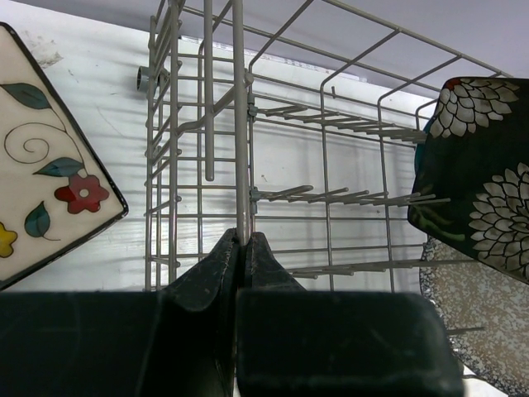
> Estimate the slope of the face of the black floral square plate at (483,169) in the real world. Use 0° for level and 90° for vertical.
86 degrees
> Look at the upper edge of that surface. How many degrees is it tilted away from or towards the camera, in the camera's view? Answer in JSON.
{"direction": "towards", "degrees": 1}
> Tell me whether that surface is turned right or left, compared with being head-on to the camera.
left
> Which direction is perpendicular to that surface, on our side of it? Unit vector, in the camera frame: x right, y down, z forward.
x=-0.82, y=0.07, z=-0.57
